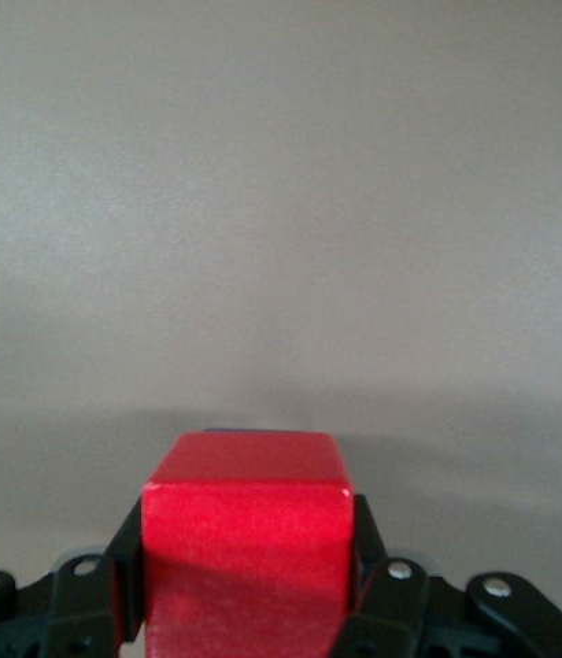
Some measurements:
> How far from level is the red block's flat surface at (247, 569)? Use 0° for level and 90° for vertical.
3 deg
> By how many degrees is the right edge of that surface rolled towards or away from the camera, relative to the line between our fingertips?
Away from the camera by 2 deg
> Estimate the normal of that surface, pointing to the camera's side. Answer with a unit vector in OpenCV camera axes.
x=0.03, y=0.05, z=-1.00
